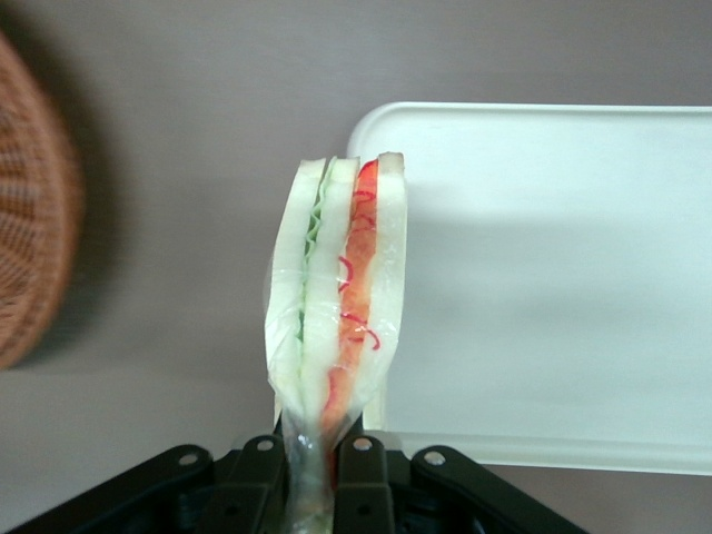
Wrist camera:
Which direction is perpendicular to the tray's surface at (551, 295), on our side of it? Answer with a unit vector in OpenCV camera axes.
(-0.07, 0.28, -0.96)
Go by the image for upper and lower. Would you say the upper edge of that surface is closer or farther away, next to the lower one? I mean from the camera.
closer
